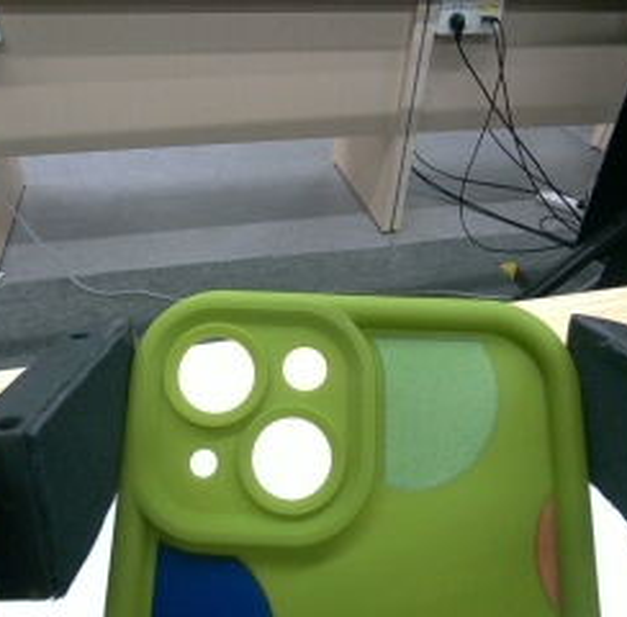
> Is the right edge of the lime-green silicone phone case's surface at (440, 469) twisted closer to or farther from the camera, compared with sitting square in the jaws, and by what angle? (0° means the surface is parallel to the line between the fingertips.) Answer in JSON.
{"direction": "farther", "degrees": 1}
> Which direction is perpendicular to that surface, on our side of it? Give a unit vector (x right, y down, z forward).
[0.03, -0.18, -0.98]
